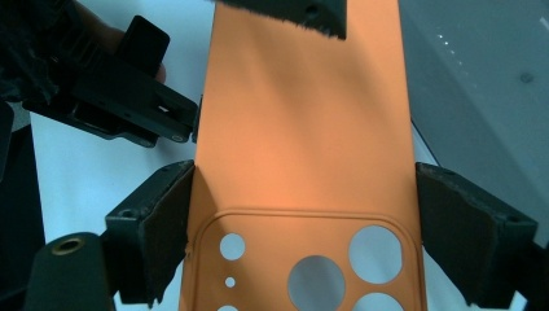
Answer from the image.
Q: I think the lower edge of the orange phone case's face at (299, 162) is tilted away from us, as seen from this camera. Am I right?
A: No
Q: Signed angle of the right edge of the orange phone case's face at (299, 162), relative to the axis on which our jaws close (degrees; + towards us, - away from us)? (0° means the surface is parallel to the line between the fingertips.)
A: 2
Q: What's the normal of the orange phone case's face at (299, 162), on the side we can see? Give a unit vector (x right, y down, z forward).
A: [-0.03, -0.25, -0.97]
